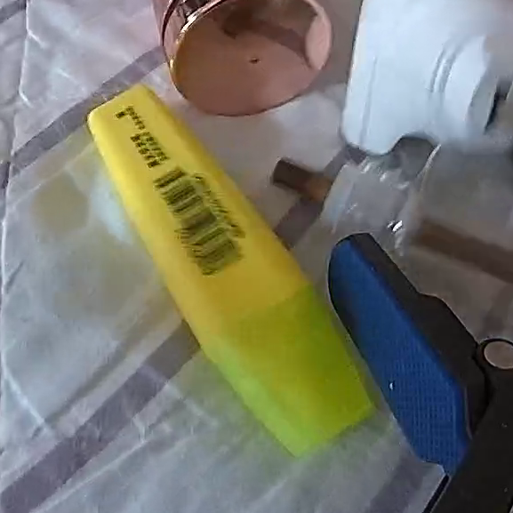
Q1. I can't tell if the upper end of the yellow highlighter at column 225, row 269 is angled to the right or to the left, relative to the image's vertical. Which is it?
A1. to the left

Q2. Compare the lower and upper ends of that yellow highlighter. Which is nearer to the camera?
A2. the lower end

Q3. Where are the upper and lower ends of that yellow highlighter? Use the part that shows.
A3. column 114, row 96 and column 333, row 438

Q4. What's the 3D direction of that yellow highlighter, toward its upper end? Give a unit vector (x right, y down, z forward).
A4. (-0.53, -0.76, 0.37)

